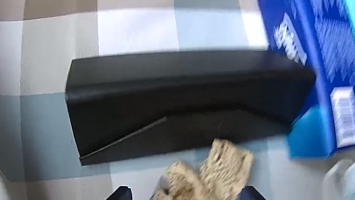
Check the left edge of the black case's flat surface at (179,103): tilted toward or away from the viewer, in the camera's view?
toward
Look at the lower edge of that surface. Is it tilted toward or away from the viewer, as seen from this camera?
away
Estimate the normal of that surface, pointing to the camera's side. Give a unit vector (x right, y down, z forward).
[0.26, 0.64, -0.72]
